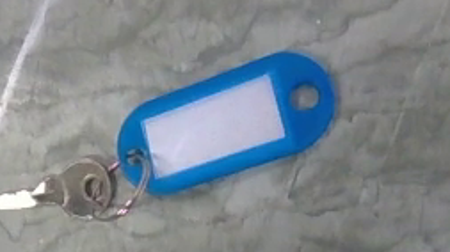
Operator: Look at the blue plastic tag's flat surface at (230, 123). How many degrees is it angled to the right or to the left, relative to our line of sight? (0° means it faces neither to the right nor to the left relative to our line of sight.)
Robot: 8° left
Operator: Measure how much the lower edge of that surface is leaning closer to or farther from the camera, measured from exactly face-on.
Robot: 13° closer
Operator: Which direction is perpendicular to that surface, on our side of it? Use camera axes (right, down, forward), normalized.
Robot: (-0.15, -0.21, -0.97)
